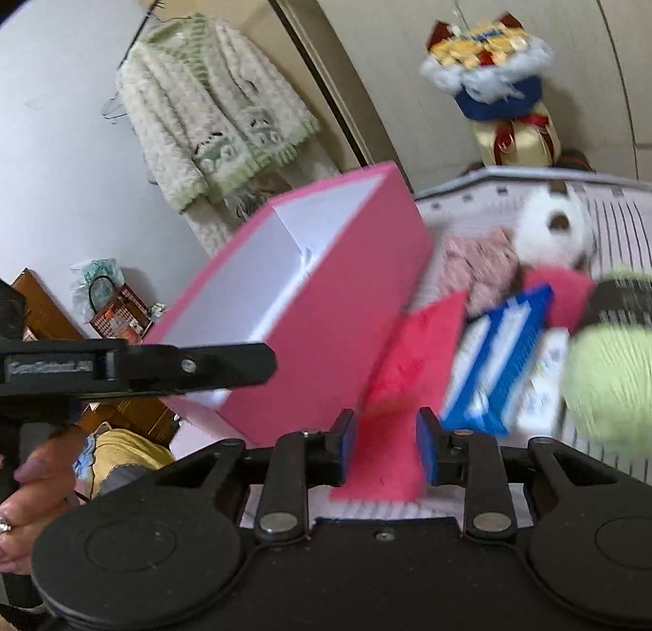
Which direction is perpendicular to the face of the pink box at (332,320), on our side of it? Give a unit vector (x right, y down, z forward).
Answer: (0.73, -0.01, -0.68)
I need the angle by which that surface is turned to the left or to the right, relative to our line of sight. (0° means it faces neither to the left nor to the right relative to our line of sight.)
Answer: To the right by 48 deg.
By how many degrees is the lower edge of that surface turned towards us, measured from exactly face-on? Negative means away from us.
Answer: 0
